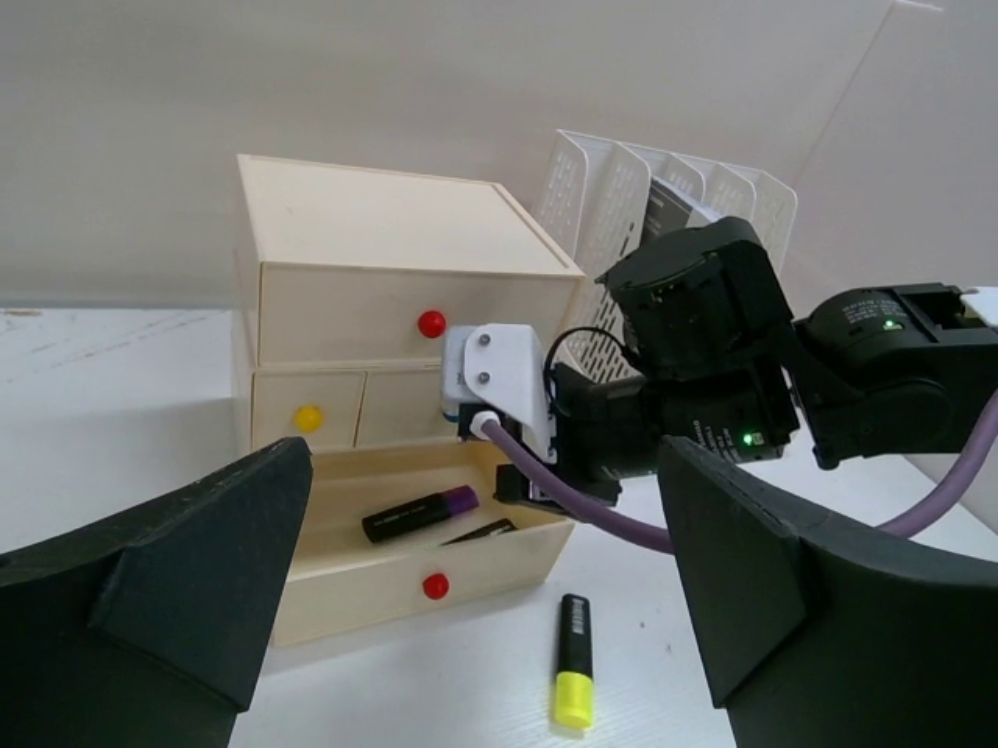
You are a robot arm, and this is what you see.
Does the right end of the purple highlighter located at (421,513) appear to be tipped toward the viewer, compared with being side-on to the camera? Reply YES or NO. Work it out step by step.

Ends: right (476,494); left (364,532)
Axis, left to right (right, down, forward): x=0.82, y=-0.18, z=0.55
Result: NO

